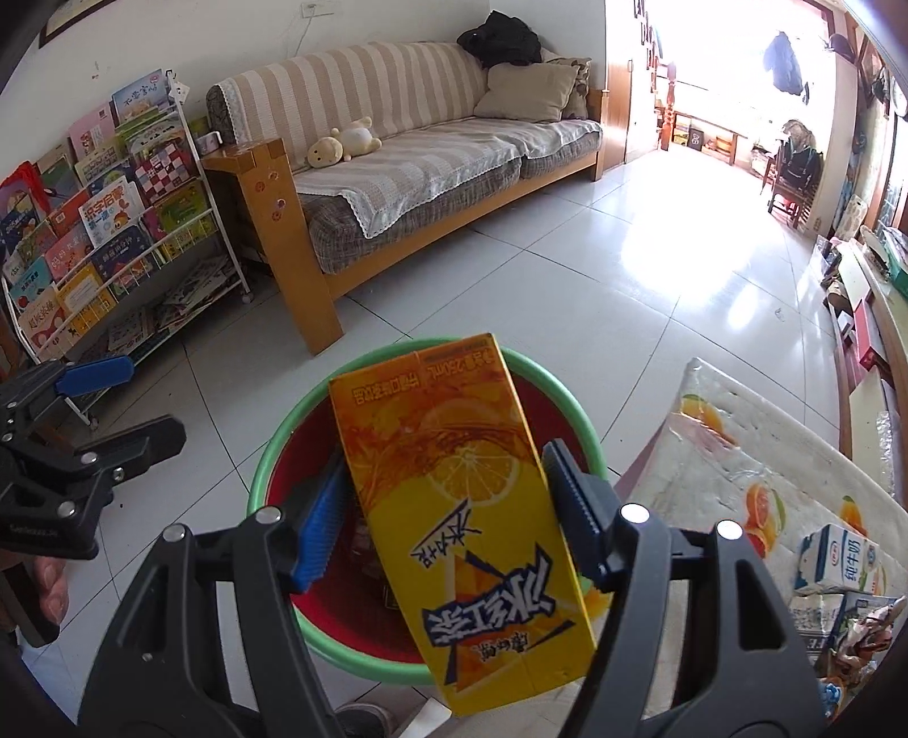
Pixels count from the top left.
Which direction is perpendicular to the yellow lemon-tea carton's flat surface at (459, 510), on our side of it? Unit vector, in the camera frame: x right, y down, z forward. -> [-0.07, -0.35, -0.93]
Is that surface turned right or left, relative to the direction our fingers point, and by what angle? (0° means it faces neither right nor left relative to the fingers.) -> 6 degrees left.
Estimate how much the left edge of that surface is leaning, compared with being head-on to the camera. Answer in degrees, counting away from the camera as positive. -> 3
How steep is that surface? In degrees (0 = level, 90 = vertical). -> 20 degrees.
